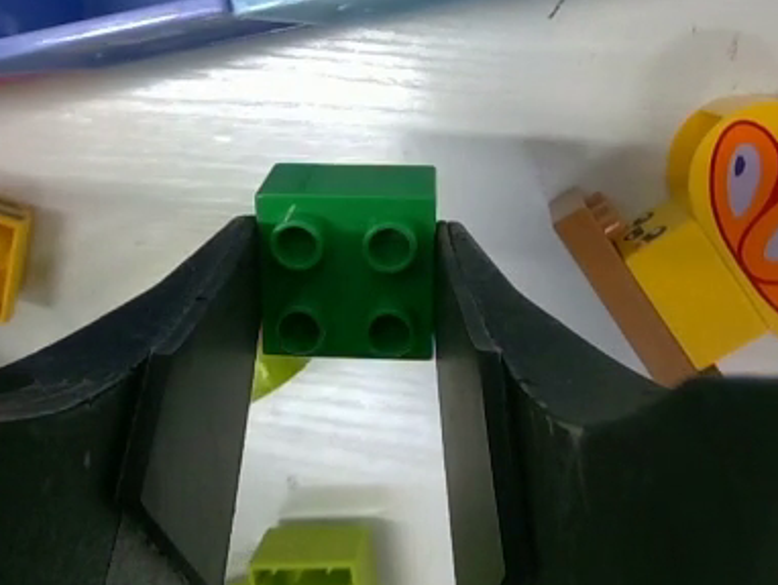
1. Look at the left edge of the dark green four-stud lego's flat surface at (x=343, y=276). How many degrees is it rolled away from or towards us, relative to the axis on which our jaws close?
4° away from us
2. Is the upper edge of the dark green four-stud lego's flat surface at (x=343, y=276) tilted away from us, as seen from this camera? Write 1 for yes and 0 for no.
0
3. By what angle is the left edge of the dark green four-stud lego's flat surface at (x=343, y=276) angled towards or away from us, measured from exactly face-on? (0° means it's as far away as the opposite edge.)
8° away from us
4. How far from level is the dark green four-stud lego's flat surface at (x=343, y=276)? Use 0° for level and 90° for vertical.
7°
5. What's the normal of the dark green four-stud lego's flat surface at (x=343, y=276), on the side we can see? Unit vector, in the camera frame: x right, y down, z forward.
x=-0.07, y=0.37, z=-0.93
